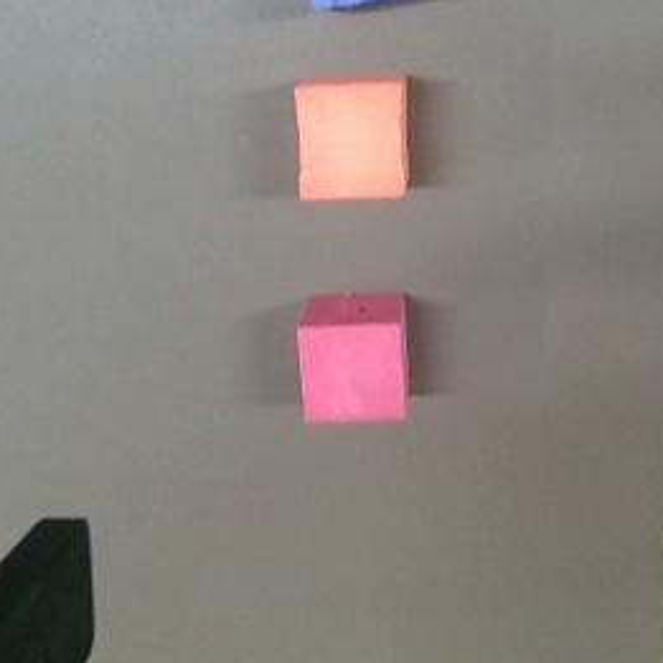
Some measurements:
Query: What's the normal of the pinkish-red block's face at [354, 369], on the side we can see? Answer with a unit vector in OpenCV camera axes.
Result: x=-0.10, y=0.33, z=-0.94
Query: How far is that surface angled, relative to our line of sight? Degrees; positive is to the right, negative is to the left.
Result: -5
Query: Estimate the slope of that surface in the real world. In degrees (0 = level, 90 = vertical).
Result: 0°
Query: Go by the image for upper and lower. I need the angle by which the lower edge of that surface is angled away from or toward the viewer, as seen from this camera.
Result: 22° away
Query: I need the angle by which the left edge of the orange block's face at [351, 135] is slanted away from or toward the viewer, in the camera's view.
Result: 4° away
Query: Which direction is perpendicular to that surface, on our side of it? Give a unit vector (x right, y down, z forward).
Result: x=-0.09, y=0.31, z=-0.95
